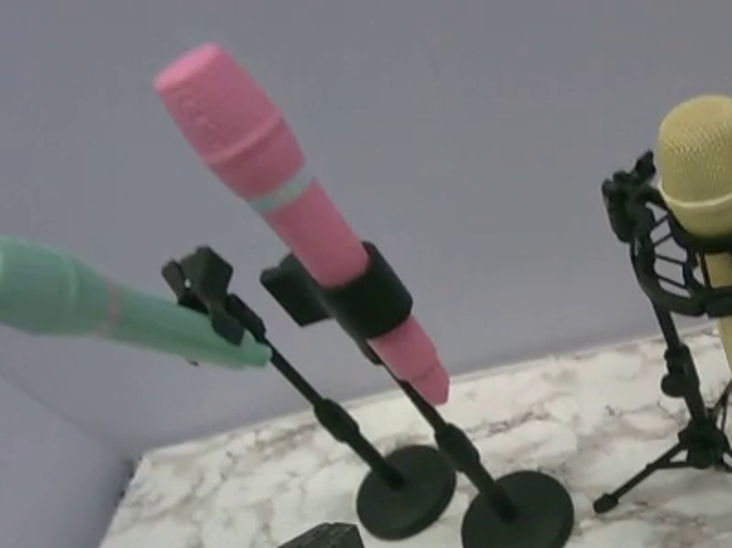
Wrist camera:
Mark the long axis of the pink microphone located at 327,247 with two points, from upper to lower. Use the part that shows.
177,60 and 448,399
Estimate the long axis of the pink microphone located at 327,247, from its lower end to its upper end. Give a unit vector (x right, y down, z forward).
(-0.55, -0.73, -0.42)
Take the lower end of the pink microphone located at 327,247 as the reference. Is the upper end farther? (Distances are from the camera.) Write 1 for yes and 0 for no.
0
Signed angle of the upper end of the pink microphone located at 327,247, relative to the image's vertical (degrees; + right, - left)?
-39
